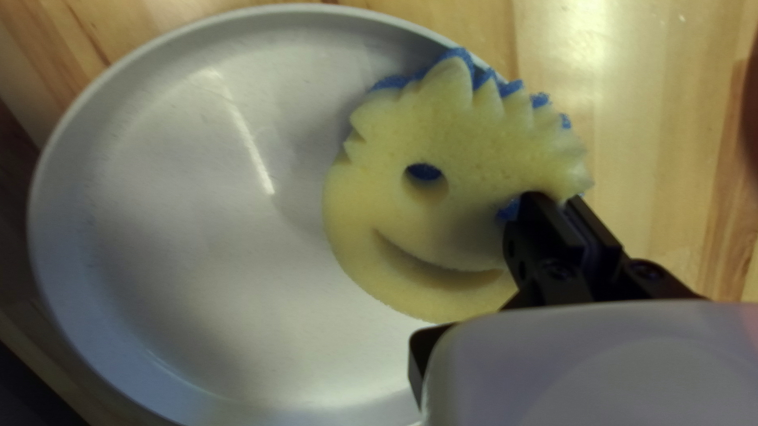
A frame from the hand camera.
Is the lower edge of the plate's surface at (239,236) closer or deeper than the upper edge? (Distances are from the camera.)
Deeper.

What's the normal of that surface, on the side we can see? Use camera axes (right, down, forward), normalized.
x=0.15, y=0.48, z=-0.86

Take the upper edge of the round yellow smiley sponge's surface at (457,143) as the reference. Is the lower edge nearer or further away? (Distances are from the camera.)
Further away.

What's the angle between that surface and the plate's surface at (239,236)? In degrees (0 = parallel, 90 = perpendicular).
20°.

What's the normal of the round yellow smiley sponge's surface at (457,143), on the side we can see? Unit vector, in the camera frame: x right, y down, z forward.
x=-0.21, y=0.50, z=-0.84

